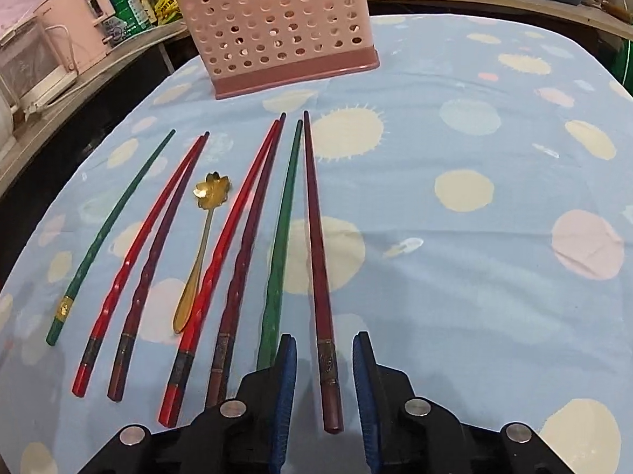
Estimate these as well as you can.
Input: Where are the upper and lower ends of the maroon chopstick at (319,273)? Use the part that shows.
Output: (305,111) and (333,434)
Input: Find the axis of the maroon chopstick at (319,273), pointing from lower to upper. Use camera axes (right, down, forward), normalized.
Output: x=-0.07, y=-0.77, z=0.64
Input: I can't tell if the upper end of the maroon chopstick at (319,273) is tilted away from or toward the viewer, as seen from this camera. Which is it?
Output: Away
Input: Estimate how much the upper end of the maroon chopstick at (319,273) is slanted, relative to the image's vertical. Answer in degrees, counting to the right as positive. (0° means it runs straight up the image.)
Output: -5
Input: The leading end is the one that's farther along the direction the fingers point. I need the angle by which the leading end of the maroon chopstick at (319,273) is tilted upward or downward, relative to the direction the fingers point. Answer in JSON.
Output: {"direction": "up", "degrees": 40}
